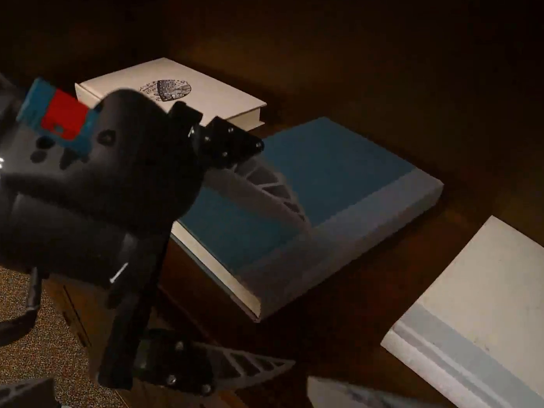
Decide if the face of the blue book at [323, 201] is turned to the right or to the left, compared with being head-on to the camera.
right
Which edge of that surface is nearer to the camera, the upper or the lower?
lower
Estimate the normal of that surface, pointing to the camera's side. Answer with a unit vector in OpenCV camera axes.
(0.10, -0.77, -0.63)
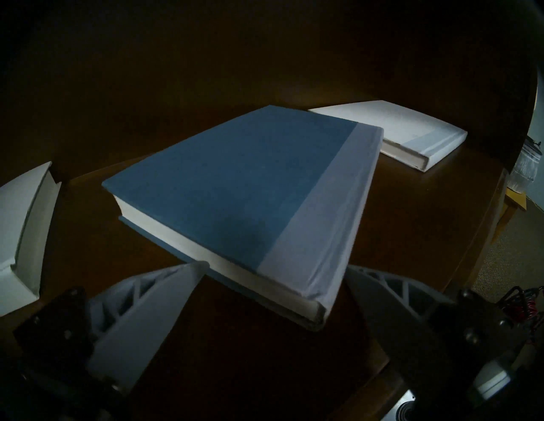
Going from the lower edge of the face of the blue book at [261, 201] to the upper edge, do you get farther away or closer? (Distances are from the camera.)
farther away
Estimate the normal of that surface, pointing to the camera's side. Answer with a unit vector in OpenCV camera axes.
(0.01, -0.74, -0.67)
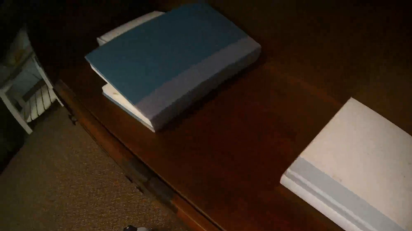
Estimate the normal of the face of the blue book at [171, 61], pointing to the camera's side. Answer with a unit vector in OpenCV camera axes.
(0.09, -0.55, -0.83)
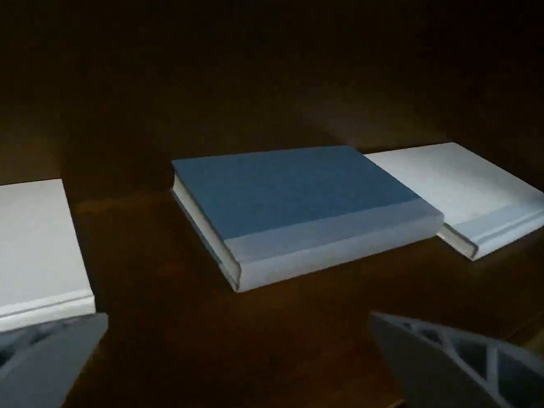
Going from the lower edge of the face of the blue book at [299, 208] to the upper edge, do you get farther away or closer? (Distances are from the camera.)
farther away
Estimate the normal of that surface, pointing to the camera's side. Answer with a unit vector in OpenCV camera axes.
(0.20, -0.82, -0.54)
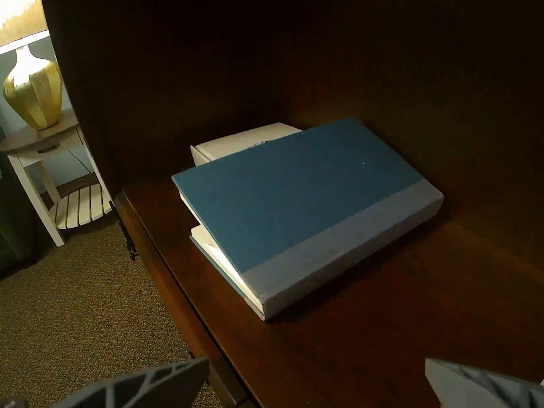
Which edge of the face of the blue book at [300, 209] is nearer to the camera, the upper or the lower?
lower
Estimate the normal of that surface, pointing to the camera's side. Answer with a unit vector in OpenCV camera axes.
(0.05, -0.69, -0.72)
